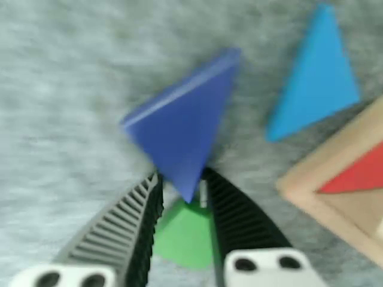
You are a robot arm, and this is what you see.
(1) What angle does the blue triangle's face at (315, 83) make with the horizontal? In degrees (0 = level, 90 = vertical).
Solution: 5 deg.
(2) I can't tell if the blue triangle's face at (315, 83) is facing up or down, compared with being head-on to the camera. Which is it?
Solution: Down.
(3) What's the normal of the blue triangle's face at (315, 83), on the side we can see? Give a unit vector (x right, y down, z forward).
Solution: [-0.02, 0.48, -0.88]
